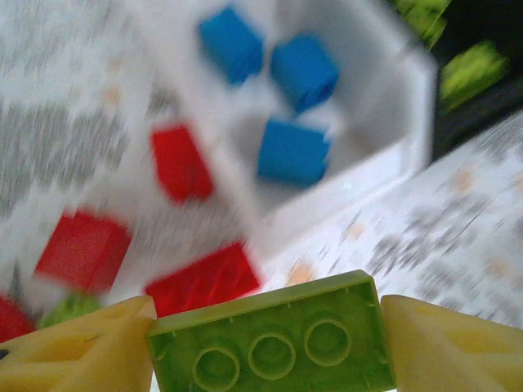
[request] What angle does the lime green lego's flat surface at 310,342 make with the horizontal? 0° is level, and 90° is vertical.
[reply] 17°
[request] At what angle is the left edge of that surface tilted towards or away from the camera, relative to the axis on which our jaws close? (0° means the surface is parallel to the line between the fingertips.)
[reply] 0°
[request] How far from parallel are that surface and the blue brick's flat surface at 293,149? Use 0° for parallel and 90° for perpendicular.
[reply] 14°
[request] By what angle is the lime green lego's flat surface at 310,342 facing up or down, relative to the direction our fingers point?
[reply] 25° up
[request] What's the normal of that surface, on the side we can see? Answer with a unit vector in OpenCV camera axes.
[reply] x=-0.02, y=0.01, z=-1.00
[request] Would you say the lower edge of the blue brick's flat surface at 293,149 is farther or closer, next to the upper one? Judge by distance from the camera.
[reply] closer
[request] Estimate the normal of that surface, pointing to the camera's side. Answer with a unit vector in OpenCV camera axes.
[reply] x=0.06, y=-0.23, z=-0.97
